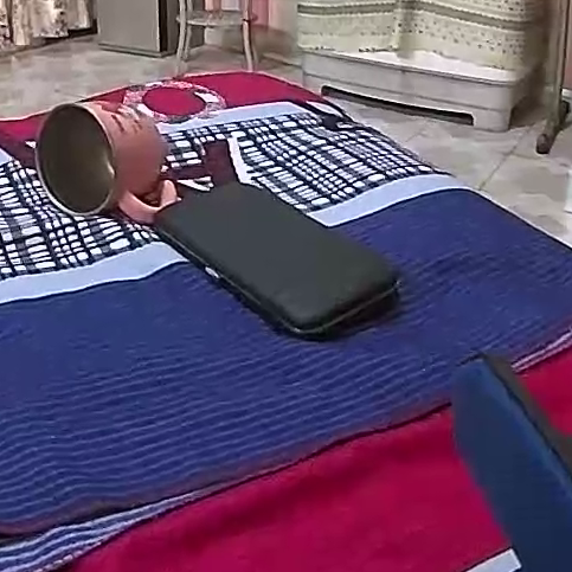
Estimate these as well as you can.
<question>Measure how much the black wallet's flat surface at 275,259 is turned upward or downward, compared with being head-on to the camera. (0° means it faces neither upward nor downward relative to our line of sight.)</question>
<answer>56° upward</answer>
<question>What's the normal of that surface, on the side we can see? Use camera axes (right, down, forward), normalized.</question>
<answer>[0.02, -0.80, -0.59]</answer>
